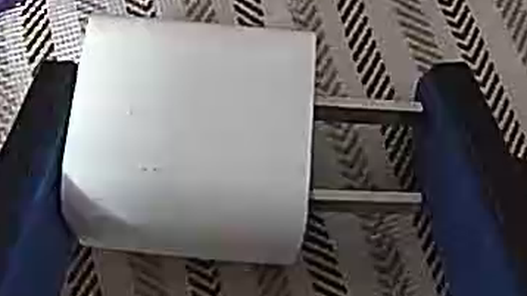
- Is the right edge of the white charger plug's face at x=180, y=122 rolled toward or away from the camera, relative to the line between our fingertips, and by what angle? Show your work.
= Normal (right, down, forward): [0.01, -0.25, -0.97]
Line between the fingertips: [1.00, 0.00, 0.03]
Result: Toward by 1°.
